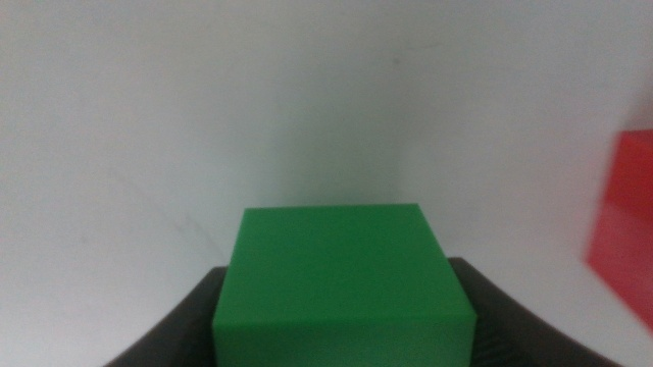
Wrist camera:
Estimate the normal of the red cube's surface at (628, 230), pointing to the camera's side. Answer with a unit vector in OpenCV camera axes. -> [-1.00, -0.02, -0.02]
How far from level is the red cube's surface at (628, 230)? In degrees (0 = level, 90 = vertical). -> 86 degrees
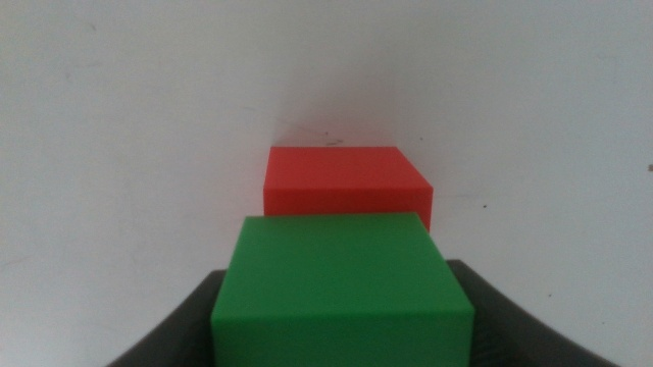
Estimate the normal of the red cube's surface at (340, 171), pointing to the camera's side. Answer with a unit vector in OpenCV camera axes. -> [0.05, -0.94, -0.34]
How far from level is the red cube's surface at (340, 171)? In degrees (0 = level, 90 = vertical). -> 87 degrees
